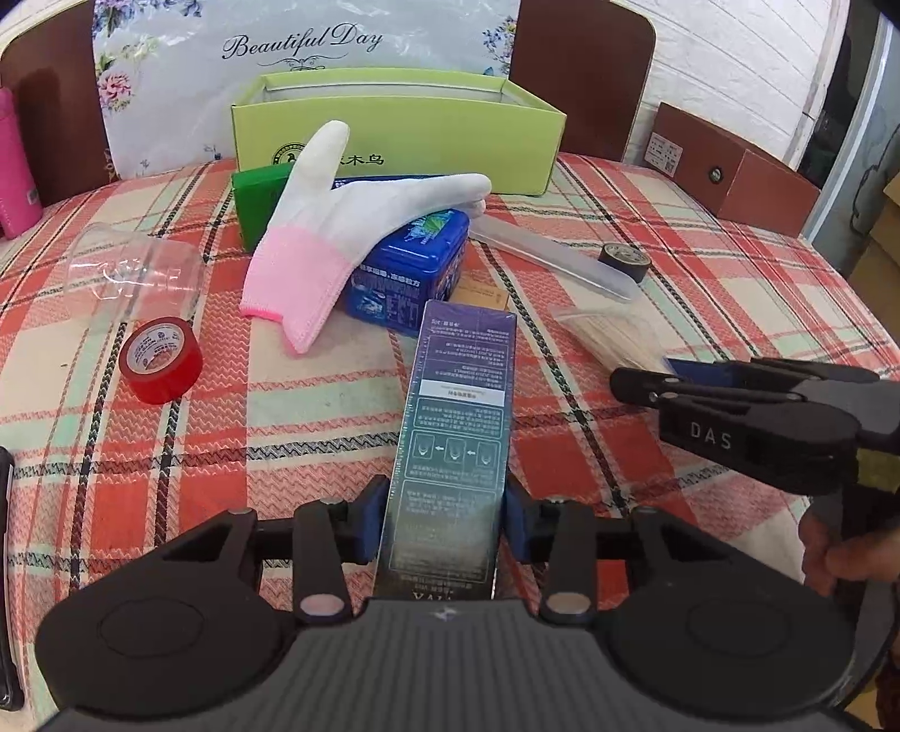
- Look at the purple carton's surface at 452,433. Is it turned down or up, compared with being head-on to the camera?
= Up.
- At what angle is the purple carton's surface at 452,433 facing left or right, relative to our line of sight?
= Right by 3°.
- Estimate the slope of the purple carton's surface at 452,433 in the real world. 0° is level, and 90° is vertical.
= 12°.
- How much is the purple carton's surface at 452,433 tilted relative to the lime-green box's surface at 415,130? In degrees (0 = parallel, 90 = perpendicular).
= 83°.
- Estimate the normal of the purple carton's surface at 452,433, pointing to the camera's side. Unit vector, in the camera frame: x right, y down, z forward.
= x=0.05, y=-0.51, z=-0.86
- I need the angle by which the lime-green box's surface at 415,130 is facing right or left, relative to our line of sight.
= Right by 10°.
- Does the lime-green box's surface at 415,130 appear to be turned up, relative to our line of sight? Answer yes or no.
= No.
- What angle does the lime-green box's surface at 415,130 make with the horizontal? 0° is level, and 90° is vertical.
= 88°.
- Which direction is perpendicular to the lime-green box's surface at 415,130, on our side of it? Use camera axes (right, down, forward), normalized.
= x=0.23, y=0.78, z=-0.58
